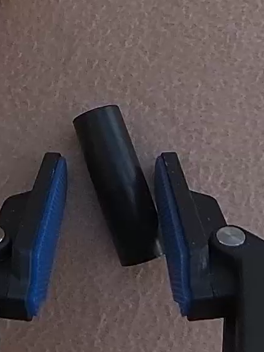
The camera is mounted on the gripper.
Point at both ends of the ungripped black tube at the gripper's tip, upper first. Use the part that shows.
x=93, y=108 and x=147, y=261
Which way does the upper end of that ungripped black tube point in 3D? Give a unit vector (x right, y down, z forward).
x=-0.33, y=-0.94, z=-0.01
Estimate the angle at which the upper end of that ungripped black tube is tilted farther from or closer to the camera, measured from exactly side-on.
closer to the camera by 1°
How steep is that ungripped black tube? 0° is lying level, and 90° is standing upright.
3°
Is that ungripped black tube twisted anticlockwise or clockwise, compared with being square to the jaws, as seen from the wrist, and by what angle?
anticlockwise by 22°
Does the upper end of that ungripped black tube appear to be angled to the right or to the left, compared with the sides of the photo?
to the left
